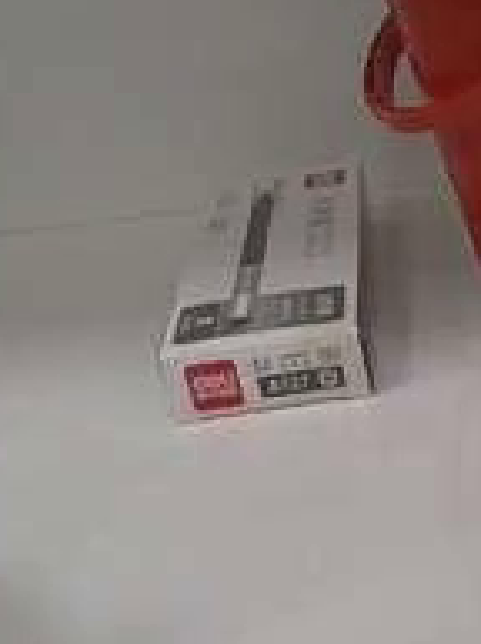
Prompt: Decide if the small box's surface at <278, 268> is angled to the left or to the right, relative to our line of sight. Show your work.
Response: Normal (right, down, forward): [-0.22, -0.89, -0.39]
Result: Left.

